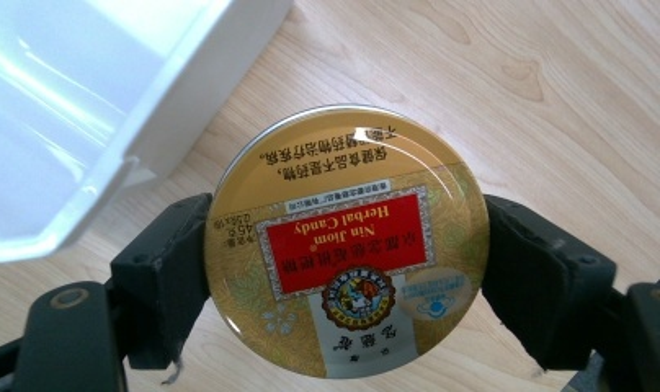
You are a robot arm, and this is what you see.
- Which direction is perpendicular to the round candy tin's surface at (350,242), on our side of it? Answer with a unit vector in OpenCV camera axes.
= (0.10, 0.18, -0.98)
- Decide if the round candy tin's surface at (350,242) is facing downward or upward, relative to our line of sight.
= down
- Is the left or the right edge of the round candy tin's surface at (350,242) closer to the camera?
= left
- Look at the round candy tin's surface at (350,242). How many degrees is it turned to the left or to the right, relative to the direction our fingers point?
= right by 3°
